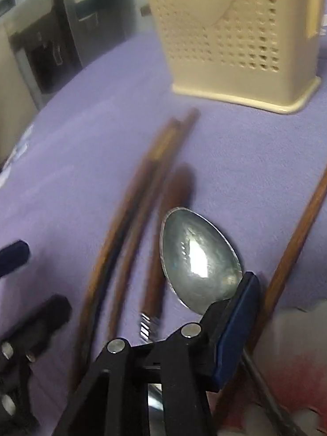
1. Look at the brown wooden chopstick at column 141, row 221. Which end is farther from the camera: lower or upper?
The upper end.
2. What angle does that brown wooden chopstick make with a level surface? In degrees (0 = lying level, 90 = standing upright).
0 deg.
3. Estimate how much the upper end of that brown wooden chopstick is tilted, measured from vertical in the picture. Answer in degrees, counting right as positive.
20
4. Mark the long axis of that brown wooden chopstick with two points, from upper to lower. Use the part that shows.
column 195, row 109 and column 109, row 340
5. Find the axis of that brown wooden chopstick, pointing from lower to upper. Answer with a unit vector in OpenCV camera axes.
(0.33, -0.86, 0.38)
